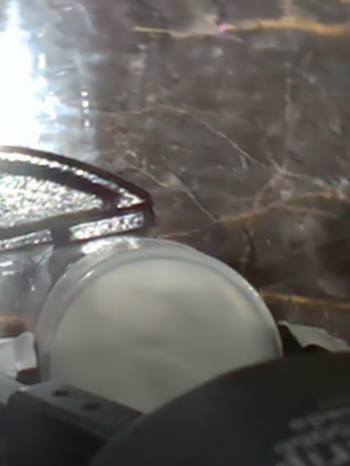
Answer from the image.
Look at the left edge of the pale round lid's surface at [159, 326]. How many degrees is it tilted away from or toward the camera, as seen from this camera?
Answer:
8° toward the camera
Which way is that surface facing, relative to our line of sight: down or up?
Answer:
down
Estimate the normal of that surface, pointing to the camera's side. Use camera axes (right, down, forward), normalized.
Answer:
(0.16, 0.07, -0.99)
